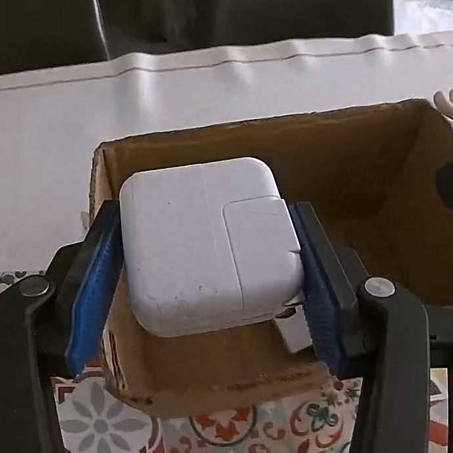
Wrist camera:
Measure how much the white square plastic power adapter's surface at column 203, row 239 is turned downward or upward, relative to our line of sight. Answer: 22° up
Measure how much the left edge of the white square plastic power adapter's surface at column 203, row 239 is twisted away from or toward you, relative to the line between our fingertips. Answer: 2° away
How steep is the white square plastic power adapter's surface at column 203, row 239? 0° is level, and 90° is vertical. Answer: 6°
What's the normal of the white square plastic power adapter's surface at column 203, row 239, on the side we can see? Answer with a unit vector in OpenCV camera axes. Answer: (0.03, -0.40, -0.92)
